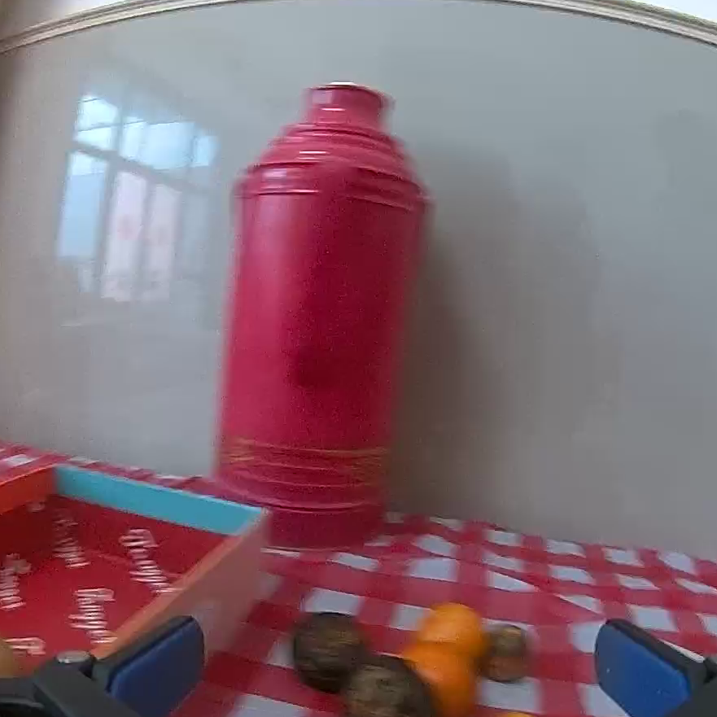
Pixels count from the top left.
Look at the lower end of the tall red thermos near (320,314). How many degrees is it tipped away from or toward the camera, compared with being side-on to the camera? away by 3 degrees
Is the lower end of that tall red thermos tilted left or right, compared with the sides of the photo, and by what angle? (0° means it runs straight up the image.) left by 7 degrees
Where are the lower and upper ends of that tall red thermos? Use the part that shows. (297,549) and (352,83)
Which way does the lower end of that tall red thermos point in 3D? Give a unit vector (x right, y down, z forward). [-0.12, 0.99, 0.11]
